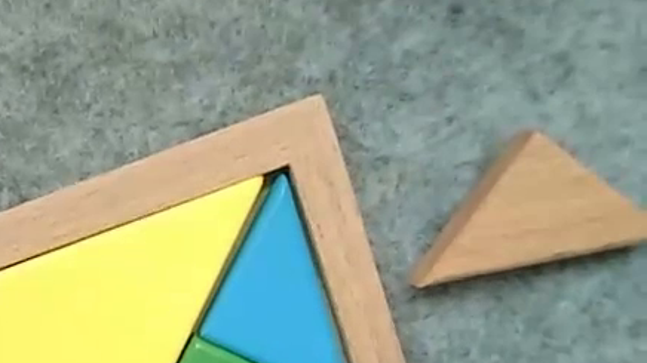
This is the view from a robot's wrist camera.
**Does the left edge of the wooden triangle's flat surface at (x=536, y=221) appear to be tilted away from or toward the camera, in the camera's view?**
toward

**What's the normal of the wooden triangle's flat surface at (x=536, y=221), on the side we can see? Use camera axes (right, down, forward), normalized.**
(0.21, 0.02, -0.98)

